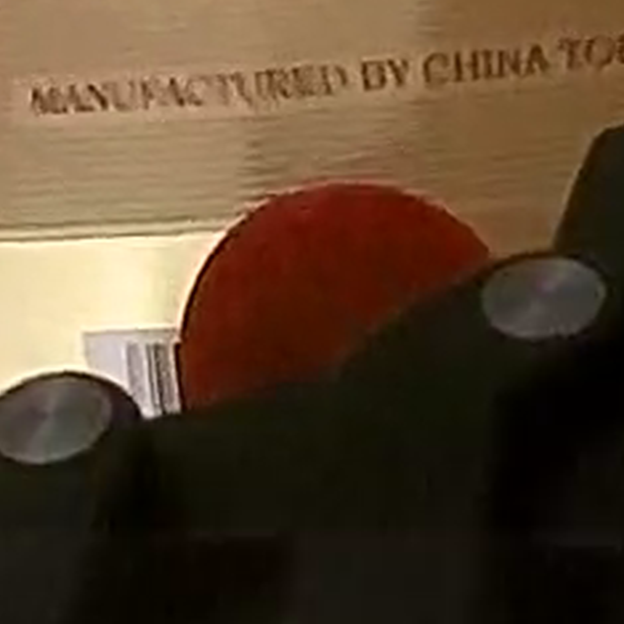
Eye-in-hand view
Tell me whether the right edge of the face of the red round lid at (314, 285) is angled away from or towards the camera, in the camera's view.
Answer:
Towards the camera
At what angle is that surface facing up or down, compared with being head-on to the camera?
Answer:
10 degrees up
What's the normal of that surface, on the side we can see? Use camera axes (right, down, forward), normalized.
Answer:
(-0.21, -0.16, -0.96)
